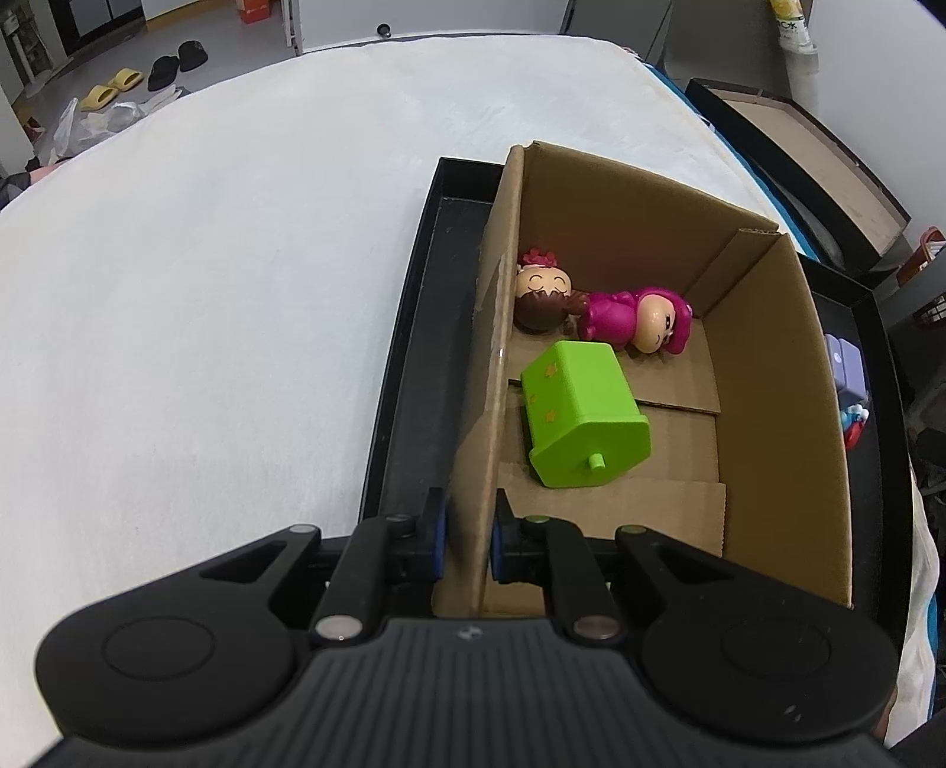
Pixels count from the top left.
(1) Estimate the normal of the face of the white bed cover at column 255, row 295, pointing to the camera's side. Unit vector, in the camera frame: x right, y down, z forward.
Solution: [0.11, -0.39, -0.92]
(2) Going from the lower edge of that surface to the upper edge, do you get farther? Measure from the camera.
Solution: yes
